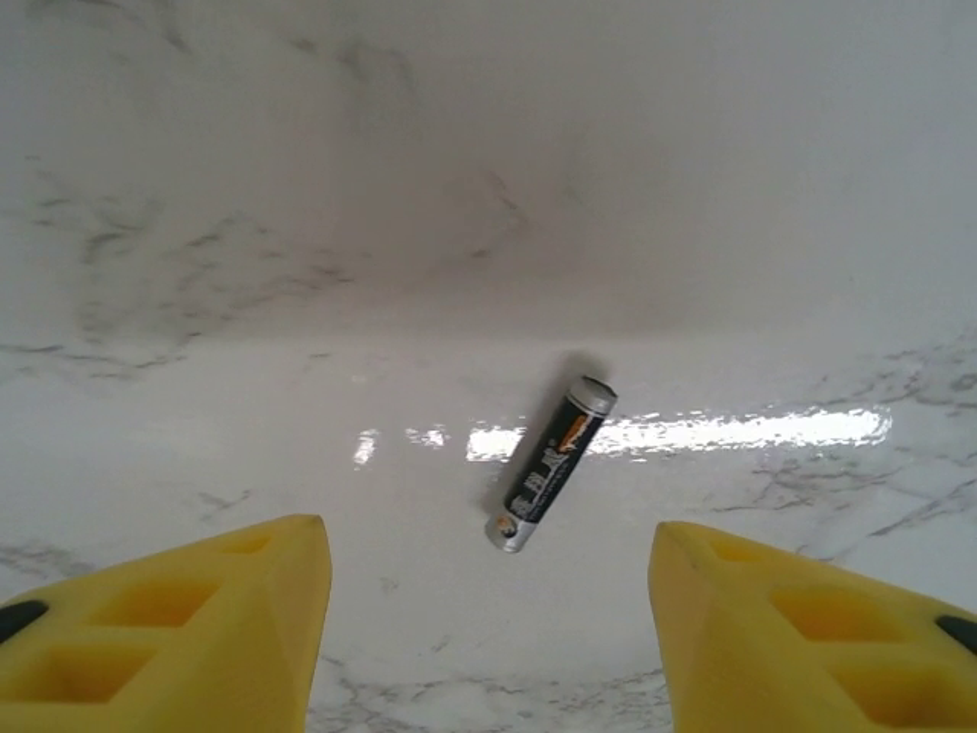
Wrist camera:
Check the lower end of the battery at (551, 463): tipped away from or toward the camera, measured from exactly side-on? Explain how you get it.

Ends: lower (499, 547); upper (601, 381)
Axis, upper to lower (right, down, forward): (-0.44, 0.83, 0.34)
Result: away

